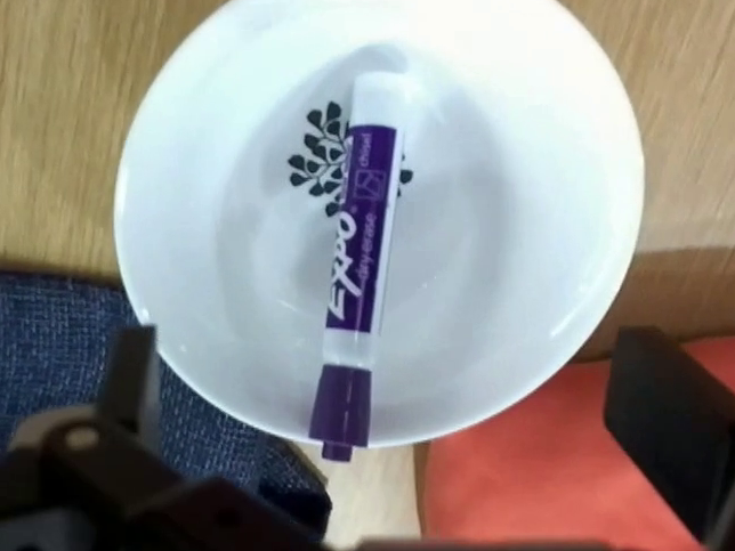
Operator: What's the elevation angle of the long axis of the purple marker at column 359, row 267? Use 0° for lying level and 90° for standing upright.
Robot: 23°
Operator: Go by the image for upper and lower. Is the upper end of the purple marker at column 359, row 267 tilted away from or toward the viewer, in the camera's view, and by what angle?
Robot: 0°
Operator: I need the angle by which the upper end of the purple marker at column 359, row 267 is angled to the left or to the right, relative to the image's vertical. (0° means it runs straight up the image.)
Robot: to the right by 7°
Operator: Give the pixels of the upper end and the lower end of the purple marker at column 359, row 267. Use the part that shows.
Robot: column 385, row 72 and column 334, row 460
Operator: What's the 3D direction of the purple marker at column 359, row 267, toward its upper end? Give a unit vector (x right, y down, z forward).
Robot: x=0.13, y=-0.99, z=-0.01
